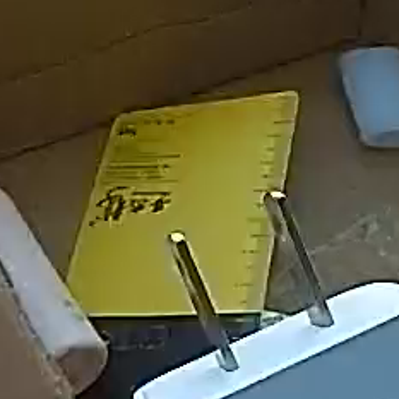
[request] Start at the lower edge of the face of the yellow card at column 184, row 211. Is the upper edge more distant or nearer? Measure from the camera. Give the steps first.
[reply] Normal (right, down, forward): (-0.21, -0.69, -0.70)
Result: more distant
